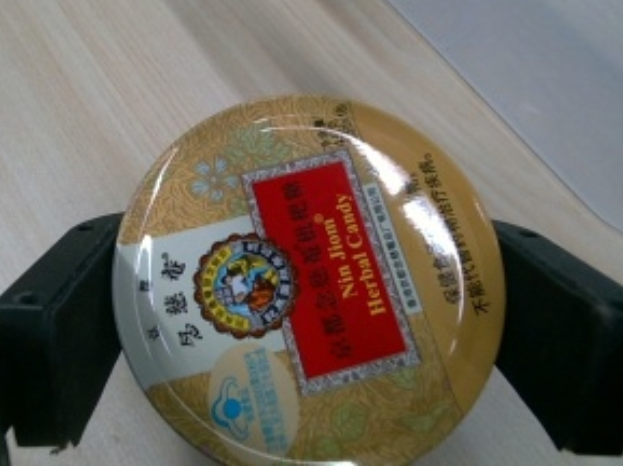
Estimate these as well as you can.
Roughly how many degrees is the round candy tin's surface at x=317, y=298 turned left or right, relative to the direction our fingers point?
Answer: 0 degrees
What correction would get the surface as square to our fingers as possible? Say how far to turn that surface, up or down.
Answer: Turn it 34 degrees down
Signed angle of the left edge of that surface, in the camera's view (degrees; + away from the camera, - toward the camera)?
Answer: -8
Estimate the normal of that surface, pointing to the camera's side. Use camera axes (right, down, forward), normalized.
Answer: x=0.13, y=-0.22, z=-0.97
